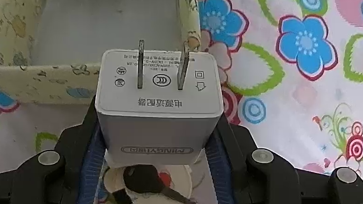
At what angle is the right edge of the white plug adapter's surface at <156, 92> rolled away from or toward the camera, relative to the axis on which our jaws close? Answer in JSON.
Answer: {"direction": "away", "degrees": 2}
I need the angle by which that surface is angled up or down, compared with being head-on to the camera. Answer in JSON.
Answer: {"direction": "up", "degrees": 27}
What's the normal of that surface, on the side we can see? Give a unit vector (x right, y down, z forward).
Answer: x=0.12, y=-0.42, z=-0.90
